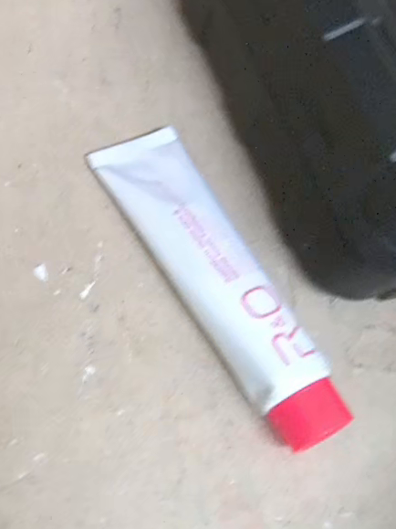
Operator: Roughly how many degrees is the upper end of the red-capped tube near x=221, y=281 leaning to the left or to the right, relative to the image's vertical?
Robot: 33 deg left
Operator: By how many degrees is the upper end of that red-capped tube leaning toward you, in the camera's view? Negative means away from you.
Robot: -25
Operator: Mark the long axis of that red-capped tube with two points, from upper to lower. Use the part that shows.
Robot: x=122, y=126 and x=324, y=440
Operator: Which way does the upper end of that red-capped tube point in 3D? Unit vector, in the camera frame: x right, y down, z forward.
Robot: [-0.50, -0.75, 0.43]
